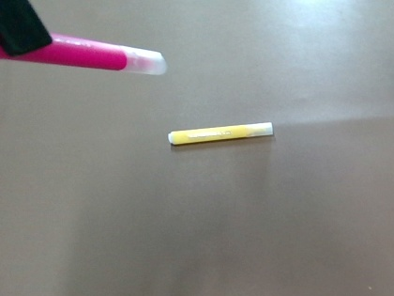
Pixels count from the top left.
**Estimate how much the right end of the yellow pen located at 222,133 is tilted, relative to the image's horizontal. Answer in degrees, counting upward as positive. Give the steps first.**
Ends: right 272,128; left 168,138
Result: 5

